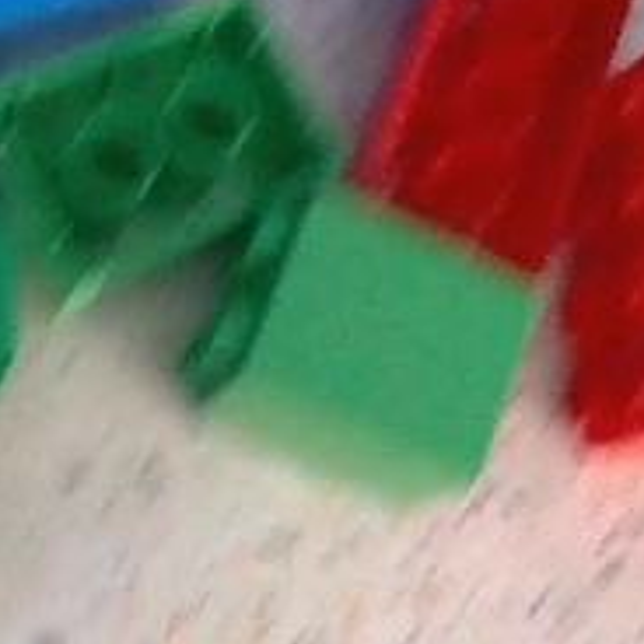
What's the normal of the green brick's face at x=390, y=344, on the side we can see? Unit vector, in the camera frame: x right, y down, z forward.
[0.30, -0.23, -0.92]
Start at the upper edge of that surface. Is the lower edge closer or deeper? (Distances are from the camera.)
Closer.
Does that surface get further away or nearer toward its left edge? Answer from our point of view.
Nearer.
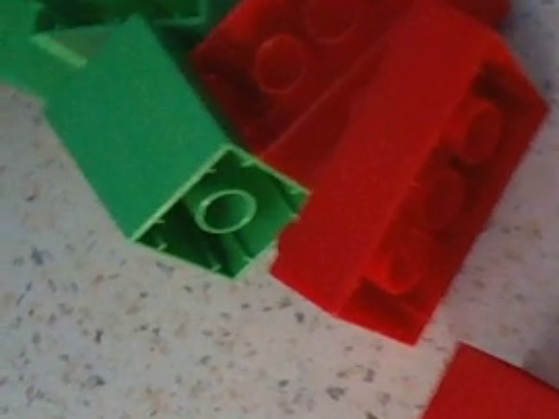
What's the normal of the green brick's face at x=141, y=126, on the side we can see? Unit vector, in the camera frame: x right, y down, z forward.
[-0.59, -0.31, -0.75]
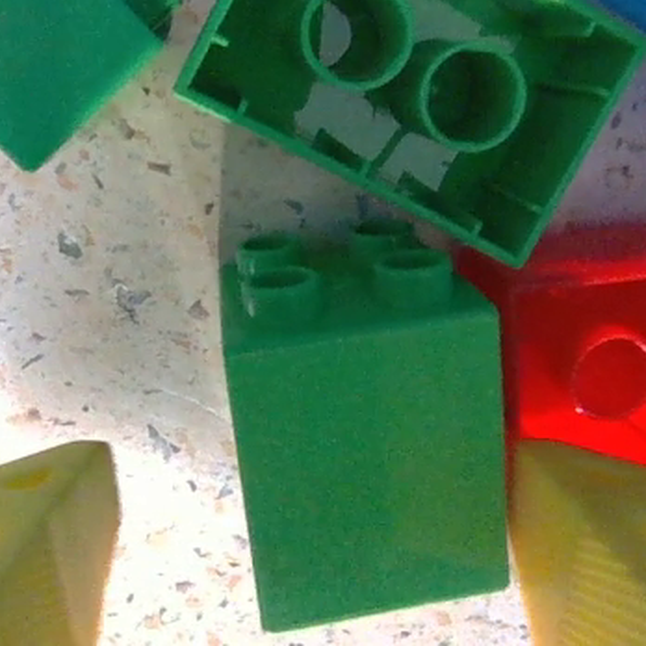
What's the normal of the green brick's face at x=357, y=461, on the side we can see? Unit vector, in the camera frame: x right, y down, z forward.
[0.15, 0.35, -0.92]
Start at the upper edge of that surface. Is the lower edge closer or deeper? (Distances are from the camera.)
Deeper.
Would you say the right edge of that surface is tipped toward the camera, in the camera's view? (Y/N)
N
